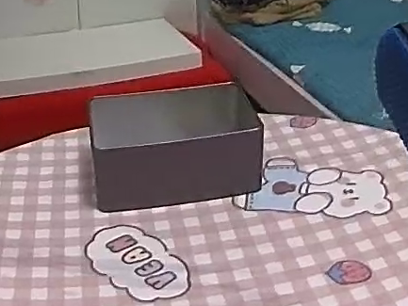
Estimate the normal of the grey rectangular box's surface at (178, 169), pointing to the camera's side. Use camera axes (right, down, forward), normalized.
(0.22, 0.52, -0.82)
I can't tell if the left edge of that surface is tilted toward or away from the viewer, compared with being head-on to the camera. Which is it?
Toward.
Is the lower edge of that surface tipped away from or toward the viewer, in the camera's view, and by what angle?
34 deg away.
